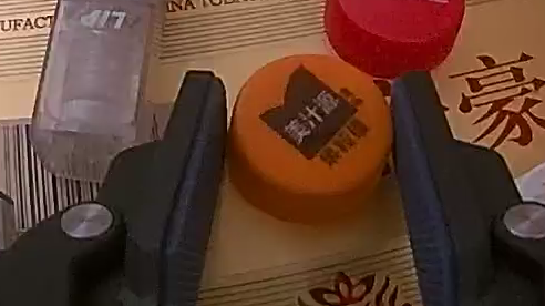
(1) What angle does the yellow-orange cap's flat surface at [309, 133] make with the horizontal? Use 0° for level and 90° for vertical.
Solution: 4 deg
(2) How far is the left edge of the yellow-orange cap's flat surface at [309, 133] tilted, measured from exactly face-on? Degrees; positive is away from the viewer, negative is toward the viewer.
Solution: -4
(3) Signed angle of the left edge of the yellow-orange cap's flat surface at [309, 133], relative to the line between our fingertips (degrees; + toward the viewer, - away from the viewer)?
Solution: 3
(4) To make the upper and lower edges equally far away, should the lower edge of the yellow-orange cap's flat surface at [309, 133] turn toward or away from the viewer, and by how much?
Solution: Turn it away from the viewer by 23 deg
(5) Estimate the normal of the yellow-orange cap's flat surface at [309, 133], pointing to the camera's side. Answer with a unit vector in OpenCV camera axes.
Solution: x=0.01, y=-0.37, z=-0.93
